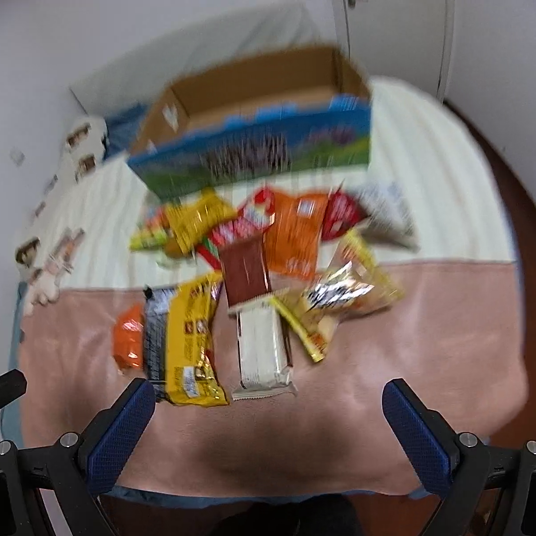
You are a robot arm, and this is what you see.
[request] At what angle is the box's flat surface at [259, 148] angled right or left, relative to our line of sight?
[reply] left by 1°
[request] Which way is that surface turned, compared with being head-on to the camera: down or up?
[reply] down
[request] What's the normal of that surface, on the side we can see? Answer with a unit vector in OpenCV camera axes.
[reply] (0.00, 0.88, -0.48)
